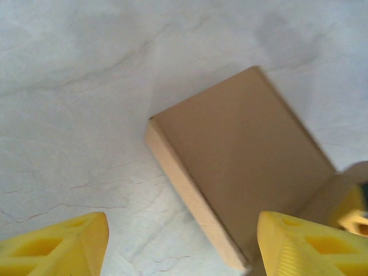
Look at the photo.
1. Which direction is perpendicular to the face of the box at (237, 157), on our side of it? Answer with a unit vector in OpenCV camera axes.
(0.26, -0.33, -0.91)
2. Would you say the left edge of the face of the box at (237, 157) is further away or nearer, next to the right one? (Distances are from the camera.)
Nearer.
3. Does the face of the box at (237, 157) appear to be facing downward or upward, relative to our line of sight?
Upward.
